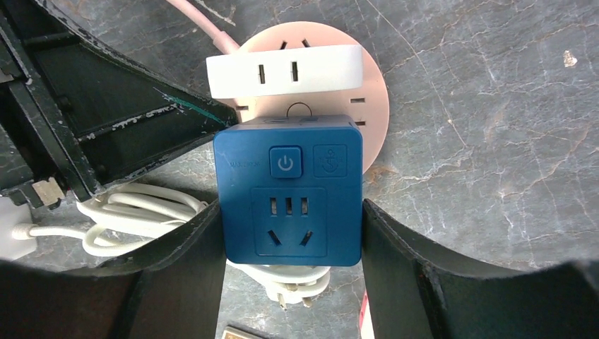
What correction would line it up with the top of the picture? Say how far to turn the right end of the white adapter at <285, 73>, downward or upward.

turn it down by 6°

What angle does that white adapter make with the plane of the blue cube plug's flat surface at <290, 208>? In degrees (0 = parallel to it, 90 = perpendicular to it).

4°

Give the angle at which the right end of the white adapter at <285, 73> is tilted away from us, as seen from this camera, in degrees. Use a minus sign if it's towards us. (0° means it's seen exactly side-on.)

-2

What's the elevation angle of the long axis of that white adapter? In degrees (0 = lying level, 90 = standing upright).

8°

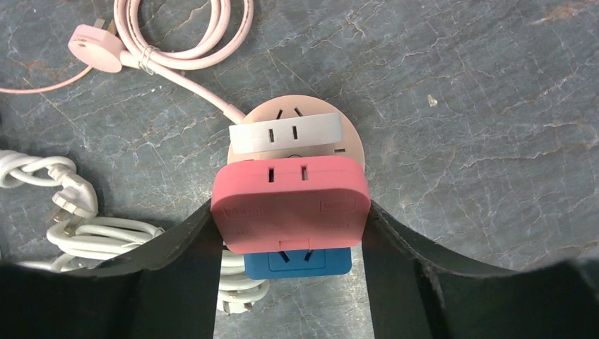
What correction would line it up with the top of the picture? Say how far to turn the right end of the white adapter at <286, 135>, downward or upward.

turn it down by 7°

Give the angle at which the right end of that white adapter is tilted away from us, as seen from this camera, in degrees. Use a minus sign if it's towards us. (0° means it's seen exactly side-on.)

5

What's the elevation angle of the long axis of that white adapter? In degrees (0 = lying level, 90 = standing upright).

11°

